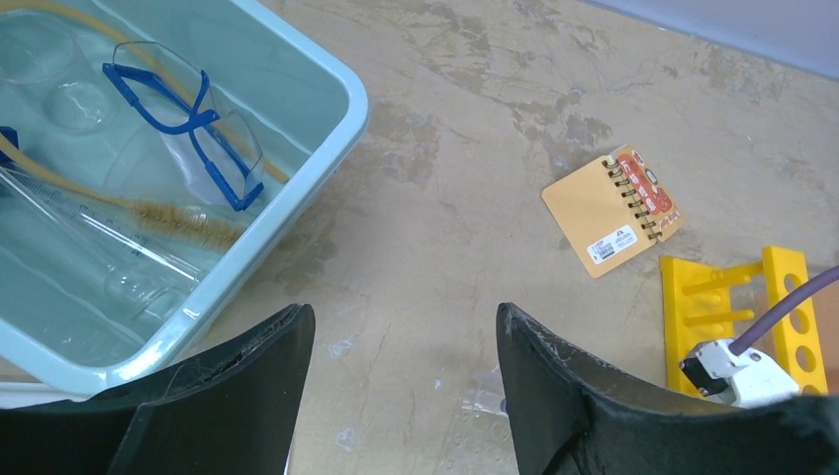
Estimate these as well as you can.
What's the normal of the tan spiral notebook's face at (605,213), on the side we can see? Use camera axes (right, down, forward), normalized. (-0.08, -0.07, -0.99)
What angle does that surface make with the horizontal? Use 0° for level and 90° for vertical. 23°.
